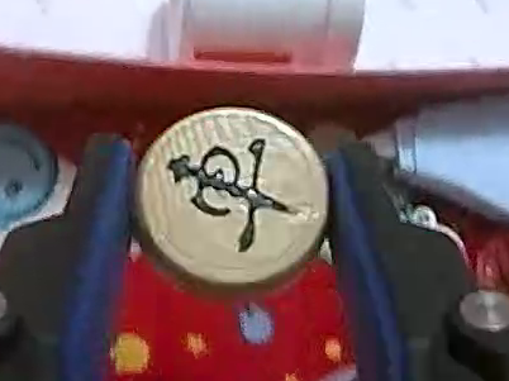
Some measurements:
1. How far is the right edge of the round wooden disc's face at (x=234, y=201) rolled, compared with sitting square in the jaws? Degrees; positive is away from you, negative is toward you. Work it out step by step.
Normal (right, down, forward): x=-0.02, y=-0.29, z=-0.96
Line between the fingertips: x=1.00, y=0.00, z=0.06
Result: -4
